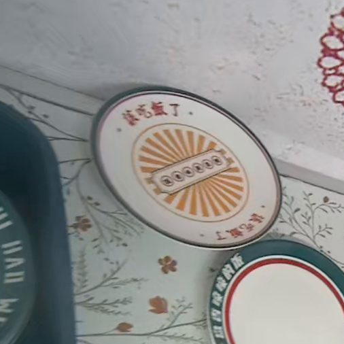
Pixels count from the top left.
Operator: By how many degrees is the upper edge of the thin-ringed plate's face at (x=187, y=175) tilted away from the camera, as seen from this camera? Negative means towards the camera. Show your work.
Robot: Normal (right, down, forward): [0.28, -0.59, -0.76]
Result: 38
